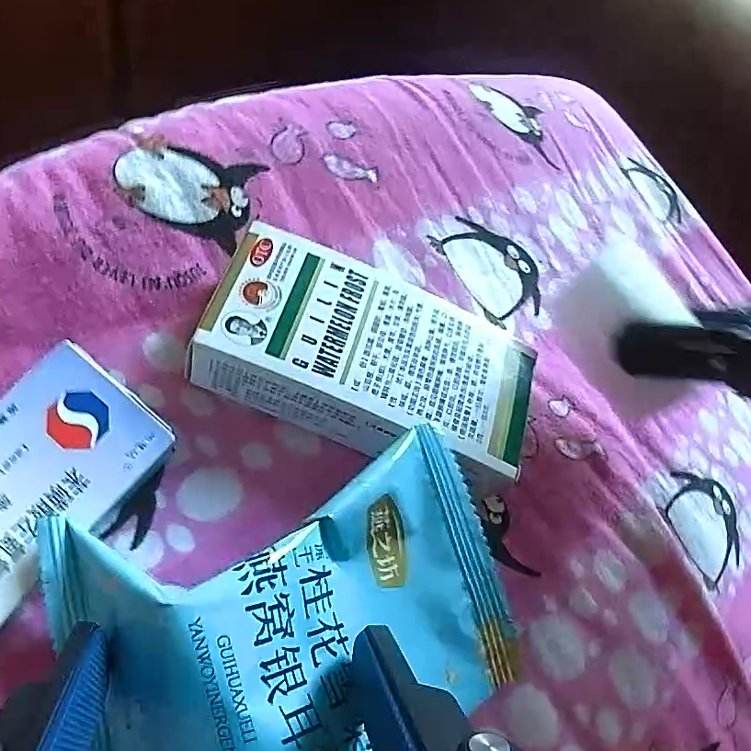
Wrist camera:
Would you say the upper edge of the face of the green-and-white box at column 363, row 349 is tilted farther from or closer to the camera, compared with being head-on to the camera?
Farther.
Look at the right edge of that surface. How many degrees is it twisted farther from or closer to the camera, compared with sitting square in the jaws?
3° farther.
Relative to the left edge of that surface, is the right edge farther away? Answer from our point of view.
Yep.
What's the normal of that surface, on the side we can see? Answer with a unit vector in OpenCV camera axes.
(0.31, -0.40, -0.86)
